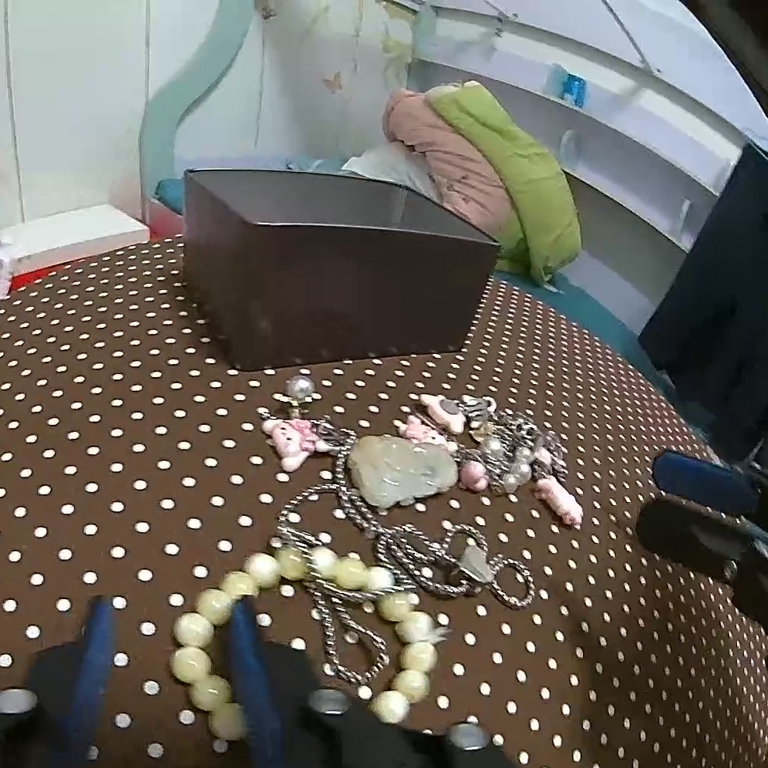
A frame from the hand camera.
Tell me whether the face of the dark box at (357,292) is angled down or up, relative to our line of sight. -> down
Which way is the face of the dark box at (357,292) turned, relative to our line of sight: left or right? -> right
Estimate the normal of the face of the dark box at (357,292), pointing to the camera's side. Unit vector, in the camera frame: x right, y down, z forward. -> (0.52, 0.62, -0.59)
